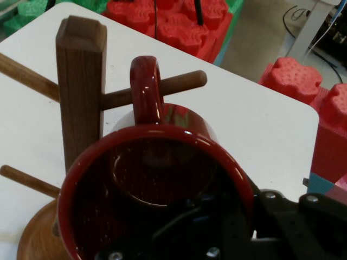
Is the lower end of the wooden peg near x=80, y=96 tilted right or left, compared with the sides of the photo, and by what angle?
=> left by 2°
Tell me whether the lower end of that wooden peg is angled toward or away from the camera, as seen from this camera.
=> away from the camera
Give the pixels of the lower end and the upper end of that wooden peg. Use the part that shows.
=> x=77, y=171 and x=83, y=17
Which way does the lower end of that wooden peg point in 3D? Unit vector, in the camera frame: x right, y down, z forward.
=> x=-0.24, y=0.60, z=0.76
